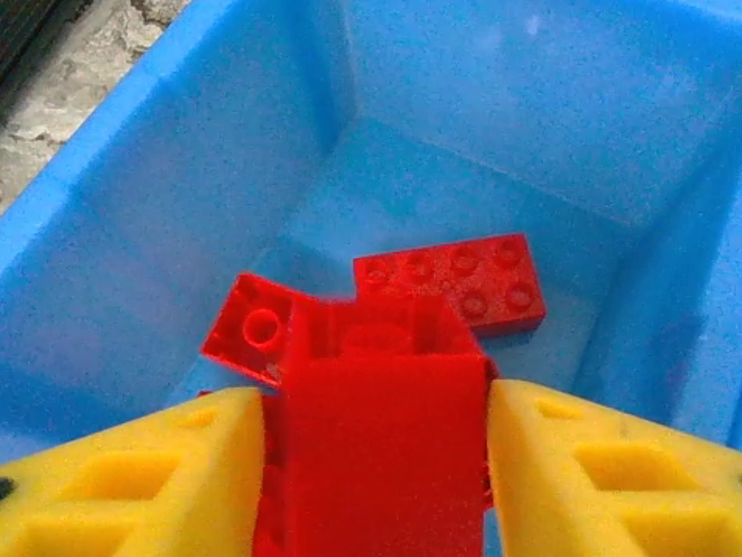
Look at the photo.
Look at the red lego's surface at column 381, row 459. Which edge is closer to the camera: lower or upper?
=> Upper
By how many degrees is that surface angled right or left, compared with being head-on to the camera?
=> 3° right
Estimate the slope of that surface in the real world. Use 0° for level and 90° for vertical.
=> 34°
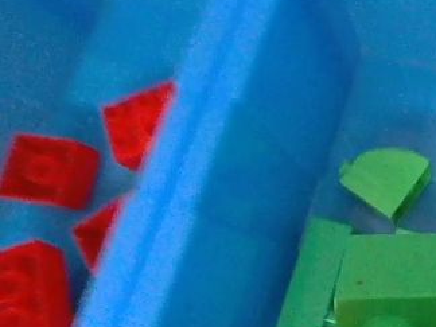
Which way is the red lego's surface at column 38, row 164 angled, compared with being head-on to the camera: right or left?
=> Left
